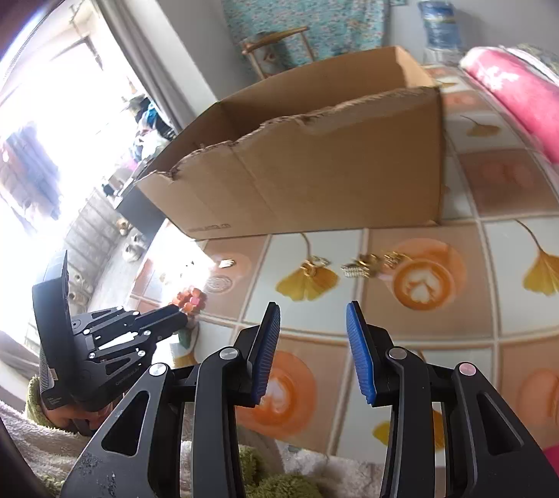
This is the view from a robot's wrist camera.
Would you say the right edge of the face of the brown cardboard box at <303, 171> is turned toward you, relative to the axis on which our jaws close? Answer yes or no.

yes

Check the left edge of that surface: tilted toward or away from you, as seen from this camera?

away

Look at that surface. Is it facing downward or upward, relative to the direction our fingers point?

down

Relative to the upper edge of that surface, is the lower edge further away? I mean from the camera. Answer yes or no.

yes

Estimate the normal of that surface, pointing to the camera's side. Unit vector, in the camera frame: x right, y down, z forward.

[-0.27, 0.83, -0.50]

